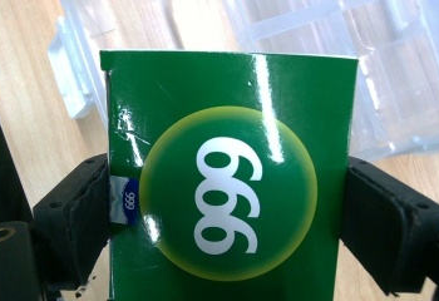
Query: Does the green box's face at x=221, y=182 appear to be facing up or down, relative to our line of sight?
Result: Down
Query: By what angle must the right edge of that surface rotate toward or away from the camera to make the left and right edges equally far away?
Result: Turn it toward the camera by 4°
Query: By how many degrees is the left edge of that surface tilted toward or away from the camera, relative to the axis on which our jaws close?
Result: Away by 1°
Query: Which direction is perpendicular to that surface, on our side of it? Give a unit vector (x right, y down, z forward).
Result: x=0.07, y=0.11, z=-0.99
